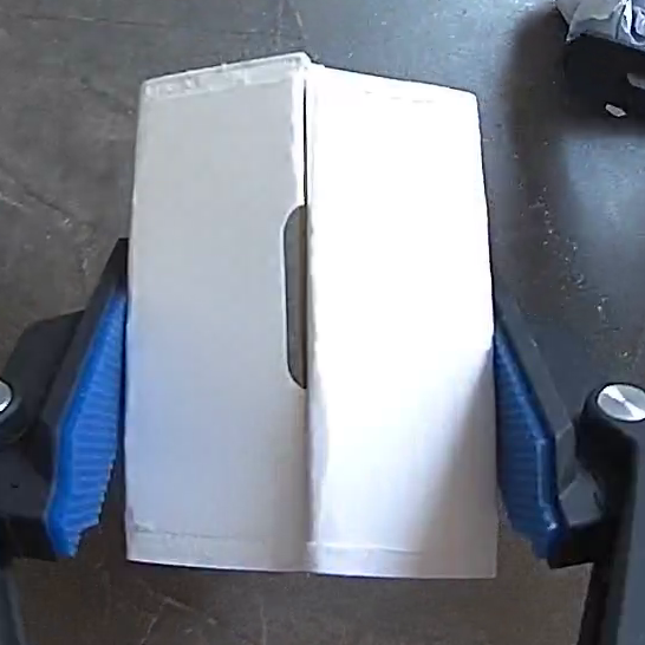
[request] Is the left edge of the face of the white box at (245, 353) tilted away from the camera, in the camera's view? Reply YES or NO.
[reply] YES
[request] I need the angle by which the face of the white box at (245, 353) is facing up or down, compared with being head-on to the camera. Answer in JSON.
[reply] {"direction": "up", "degrees": 8}
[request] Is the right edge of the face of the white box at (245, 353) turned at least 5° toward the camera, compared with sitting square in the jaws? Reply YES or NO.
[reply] YES
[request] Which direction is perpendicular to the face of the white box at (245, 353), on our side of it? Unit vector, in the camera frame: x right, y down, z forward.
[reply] [-0.22, -0.16, -0.96]
